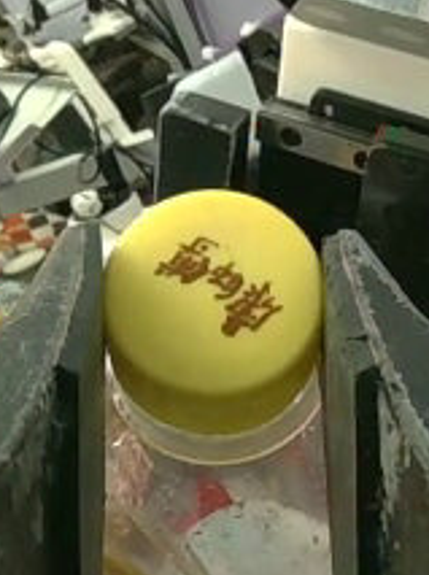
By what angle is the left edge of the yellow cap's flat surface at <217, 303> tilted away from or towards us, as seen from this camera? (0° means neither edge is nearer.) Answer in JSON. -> {"direction": "away", "degrees": 1}
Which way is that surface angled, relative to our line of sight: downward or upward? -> Up
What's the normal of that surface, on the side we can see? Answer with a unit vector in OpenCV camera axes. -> [-0.02, -0.34, -0.94]
